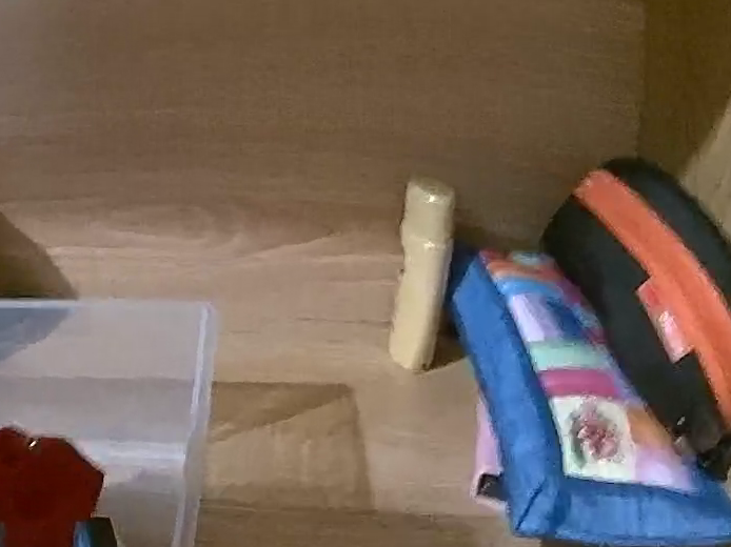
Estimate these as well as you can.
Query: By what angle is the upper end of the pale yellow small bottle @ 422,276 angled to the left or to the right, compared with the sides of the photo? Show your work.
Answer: Ends: upper 432,180; lower 407,372
Result: To the right by 7 degrees.
